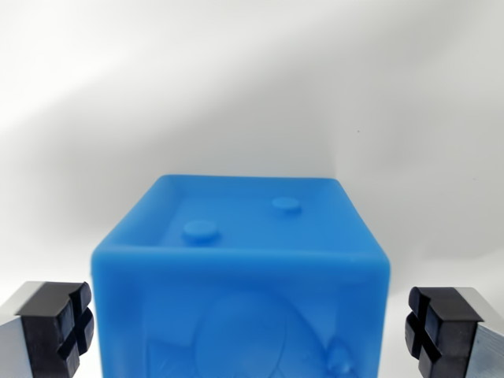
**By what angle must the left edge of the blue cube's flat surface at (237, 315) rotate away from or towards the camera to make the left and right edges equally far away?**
turn it towards the camera by 3 degrees

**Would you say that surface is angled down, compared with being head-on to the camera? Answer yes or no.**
yes

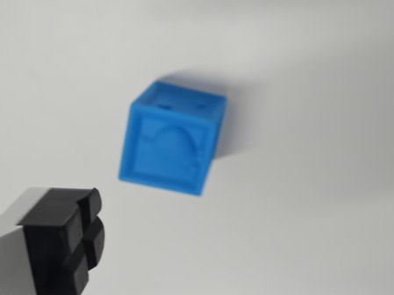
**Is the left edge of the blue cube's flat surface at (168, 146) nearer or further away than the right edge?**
further away

